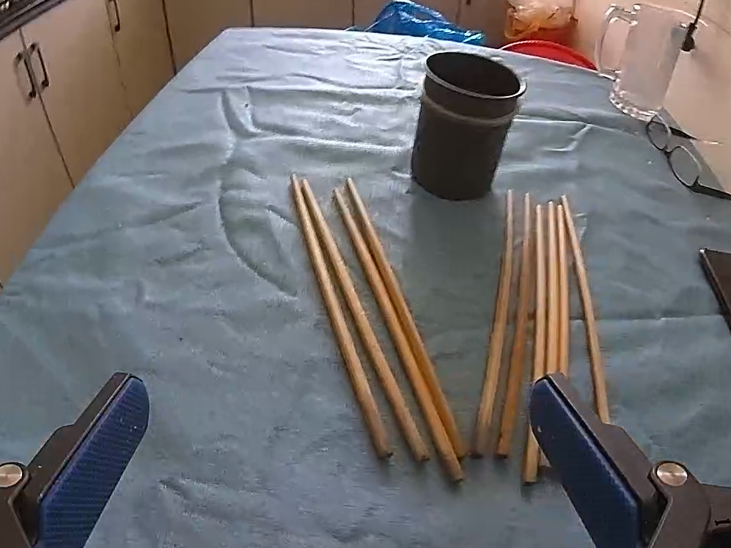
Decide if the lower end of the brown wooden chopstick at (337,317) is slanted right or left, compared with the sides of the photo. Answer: Right.
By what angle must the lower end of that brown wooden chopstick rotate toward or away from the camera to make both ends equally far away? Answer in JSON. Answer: {"turn": "away", "degrees": 39}
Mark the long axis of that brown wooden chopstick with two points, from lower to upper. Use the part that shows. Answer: (385,458) and (289,175)
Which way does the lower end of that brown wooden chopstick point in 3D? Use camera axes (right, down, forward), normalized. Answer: [0.31, 0.73, -0.62]
